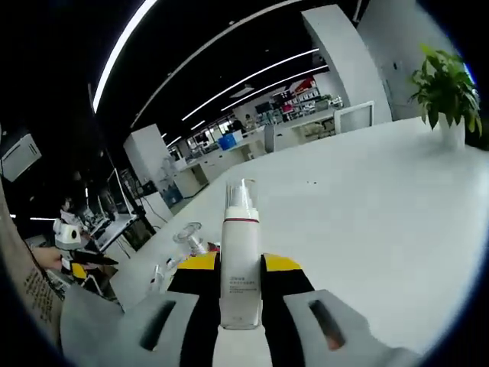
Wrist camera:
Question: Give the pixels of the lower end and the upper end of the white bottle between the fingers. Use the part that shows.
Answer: 242,329 and 240,179

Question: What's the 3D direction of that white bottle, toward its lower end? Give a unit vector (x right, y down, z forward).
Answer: (0.02, 0.84, -0.54)

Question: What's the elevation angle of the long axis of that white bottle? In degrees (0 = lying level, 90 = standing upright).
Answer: 34 deg

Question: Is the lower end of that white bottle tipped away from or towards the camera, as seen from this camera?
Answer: Towards

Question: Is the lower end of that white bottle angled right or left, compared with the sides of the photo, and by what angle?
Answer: Right by 1 deg

